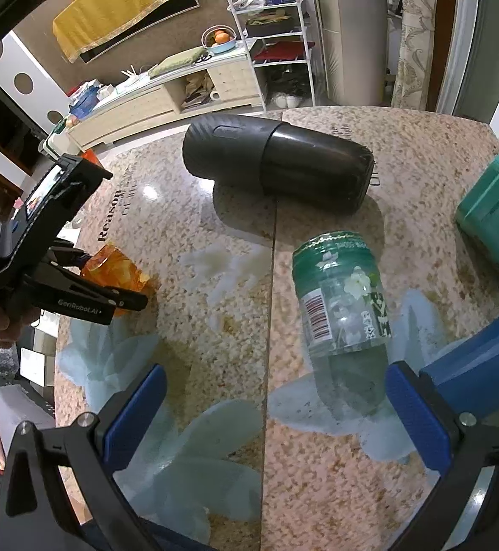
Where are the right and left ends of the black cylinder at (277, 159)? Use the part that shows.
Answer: (368, 187) and (183, 141)
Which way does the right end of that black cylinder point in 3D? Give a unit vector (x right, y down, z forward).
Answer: [0.90, 0.35, -0.28]
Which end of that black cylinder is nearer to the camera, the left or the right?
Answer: The right end
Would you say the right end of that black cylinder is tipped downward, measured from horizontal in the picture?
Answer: Yes
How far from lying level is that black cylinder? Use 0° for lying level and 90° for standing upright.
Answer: 7°
